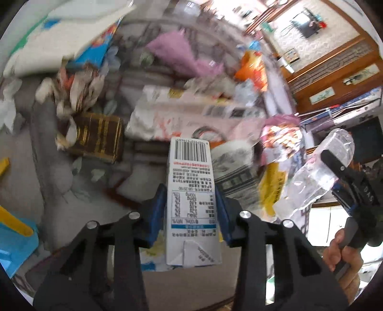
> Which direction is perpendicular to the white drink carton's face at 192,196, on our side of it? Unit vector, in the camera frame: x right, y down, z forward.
[0.17, -0.54, -0.82]
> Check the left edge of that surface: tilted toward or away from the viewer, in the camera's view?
toward
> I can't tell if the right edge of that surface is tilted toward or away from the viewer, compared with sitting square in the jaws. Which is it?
away
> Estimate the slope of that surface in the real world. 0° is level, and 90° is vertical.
25°
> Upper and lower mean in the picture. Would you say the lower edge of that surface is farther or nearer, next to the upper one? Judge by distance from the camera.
nearer
